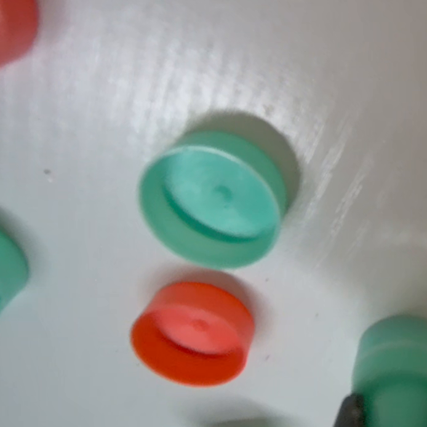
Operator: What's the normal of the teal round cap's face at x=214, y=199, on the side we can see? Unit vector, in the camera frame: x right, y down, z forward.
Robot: x=-0.34, y=0.60, z=-0.72
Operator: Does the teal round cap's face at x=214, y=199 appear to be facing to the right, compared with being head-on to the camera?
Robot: no
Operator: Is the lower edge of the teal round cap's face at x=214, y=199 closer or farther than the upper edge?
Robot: farther
